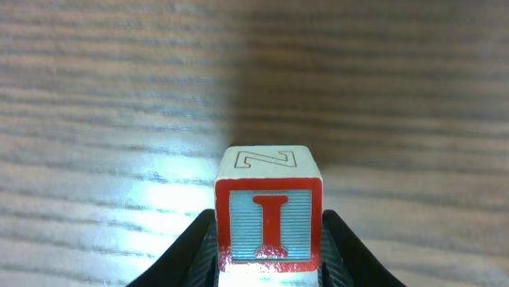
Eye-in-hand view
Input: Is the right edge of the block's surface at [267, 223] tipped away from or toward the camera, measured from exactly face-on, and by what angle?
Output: toward by 1 degree
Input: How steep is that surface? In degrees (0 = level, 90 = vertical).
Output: 6 degrees
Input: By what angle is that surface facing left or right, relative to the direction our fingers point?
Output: left by 1 degree
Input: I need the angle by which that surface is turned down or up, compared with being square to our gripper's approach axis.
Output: up by 21 degrees
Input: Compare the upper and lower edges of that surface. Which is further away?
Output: lower
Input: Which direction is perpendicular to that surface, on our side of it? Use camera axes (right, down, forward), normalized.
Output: x=-0.05, y=0.18, z=-0.98
